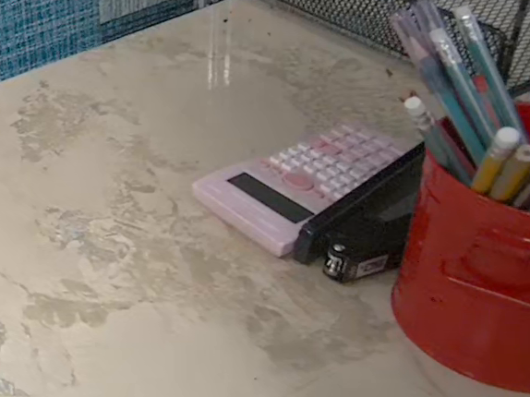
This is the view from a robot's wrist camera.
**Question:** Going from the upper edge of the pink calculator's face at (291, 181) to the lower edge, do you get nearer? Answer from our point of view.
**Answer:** Yes.

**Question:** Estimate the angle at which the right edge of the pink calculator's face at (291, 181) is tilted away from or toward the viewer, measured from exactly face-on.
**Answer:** Away by 5 degrees.

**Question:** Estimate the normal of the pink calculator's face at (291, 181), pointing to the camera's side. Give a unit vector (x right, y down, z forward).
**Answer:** (0.04, -0.81, -0.58)

